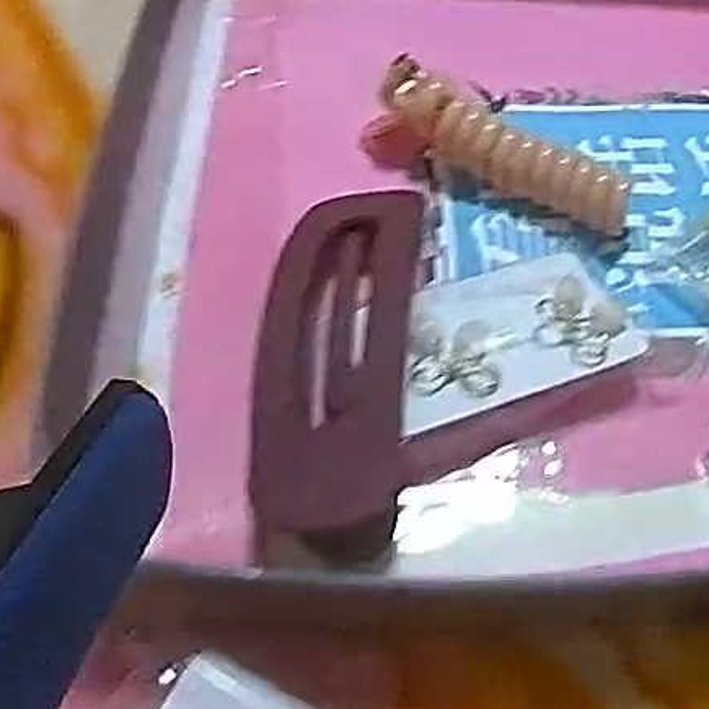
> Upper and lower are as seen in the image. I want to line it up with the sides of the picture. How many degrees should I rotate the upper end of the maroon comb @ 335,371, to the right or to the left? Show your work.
Ends: upper 360,182; lower 314,559
Result: Turn it left by 7°.
